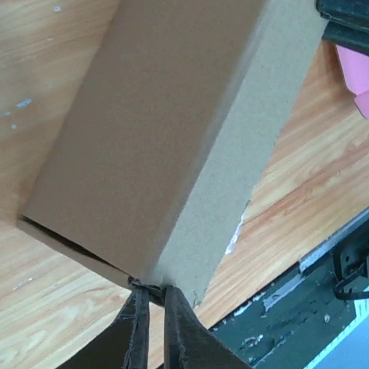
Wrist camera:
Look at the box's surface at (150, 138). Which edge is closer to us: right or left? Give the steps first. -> Normal (right, down, forward): x=-0.63, y=-0.41, z=-0.66
Result: The right edge
